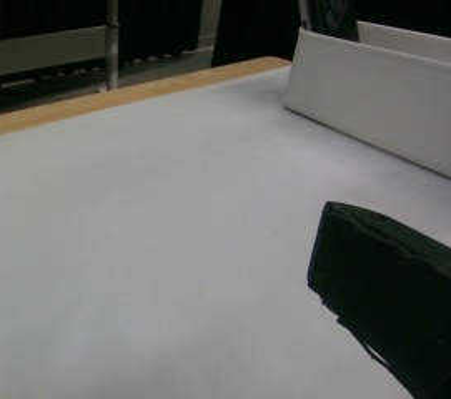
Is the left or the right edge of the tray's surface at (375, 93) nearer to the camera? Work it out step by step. Normal (right, down, forward): [-0.71, 0.34, -0.61]
Result: right
